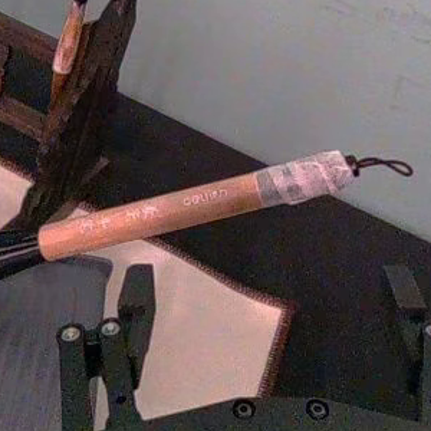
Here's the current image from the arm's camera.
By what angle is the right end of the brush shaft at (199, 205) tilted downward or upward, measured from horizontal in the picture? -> upward by 14°
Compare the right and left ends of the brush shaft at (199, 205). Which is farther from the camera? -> the left end
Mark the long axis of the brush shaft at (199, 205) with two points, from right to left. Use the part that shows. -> (351, 167) and (39, 244)
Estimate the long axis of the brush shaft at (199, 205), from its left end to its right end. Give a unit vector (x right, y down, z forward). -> x=0.96, y=-0.23, z=-0.16
